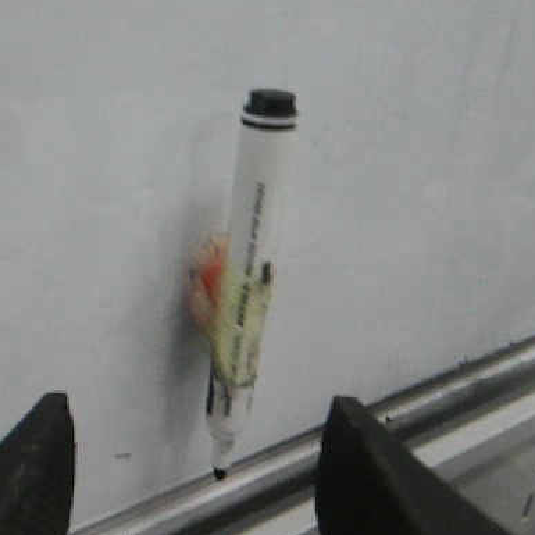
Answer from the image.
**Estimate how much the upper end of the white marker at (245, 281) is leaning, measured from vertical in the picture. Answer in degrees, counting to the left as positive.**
-8

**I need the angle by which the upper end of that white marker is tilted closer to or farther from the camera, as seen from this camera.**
30° closer.

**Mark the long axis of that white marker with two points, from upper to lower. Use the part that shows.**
(272, 89) and (217, 478)

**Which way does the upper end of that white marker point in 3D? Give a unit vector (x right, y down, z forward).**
(0.14, -0.89, -0.44)

